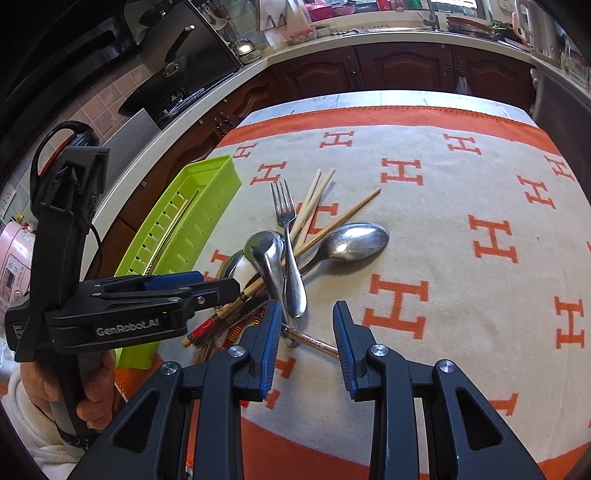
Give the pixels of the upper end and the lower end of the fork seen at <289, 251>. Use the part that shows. <280, 180> and <298, 322>
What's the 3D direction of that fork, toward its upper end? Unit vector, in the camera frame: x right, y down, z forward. (-0.11, -0.67, 0.73)
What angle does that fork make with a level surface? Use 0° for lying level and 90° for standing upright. 8°.
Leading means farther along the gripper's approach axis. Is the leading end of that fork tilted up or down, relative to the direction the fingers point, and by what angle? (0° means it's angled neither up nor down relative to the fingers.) Up by 31°.
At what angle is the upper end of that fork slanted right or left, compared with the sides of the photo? Left by 7°.
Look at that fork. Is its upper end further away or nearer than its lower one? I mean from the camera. Further away.
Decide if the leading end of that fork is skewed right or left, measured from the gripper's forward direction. Left.
